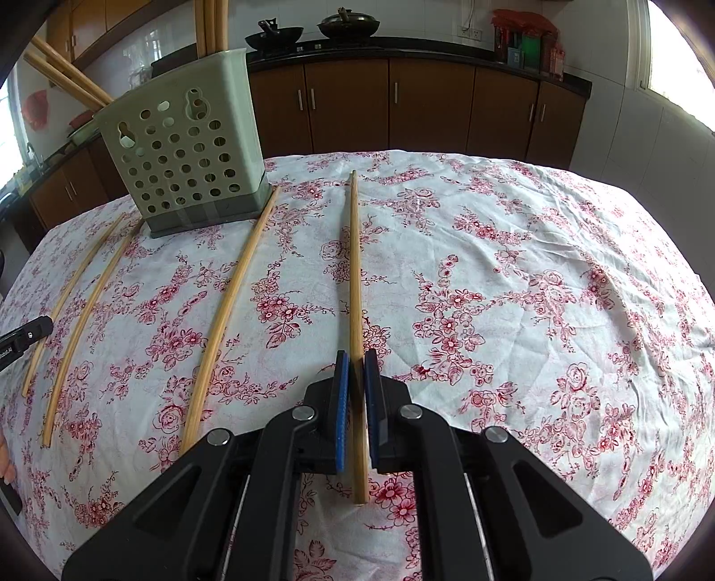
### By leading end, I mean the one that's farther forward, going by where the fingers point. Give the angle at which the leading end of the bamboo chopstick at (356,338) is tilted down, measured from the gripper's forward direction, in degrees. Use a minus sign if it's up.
-35

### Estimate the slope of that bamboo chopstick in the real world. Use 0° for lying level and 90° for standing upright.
0°

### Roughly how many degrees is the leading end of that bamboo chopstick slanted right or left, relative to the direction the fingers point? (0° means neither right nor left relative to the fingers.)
left by 1°

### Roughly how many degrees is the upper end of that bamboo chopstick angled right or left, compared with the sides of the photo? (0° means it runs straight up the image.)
left by 1°

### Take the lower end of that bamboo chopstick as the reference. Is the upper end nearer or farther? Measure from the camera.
farther

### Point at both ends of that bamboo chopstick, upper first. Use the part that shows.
(353,170) and (360,504)

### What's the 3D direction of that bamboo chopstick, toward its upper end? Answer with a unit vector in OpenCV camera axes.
(-0.02, -0.76, 0.65)

